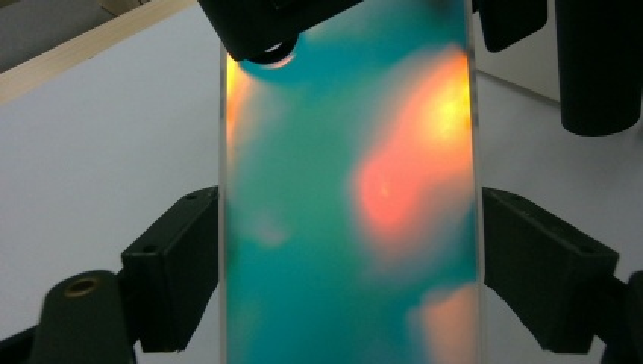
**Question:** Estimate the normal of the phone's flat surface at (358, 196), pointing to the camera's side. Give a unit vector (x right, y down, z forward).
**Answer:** (0.05, -0.03, -1.00)

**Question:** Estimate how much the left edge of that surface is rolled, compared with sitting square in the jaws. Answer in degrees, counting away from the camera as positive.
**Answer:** -3

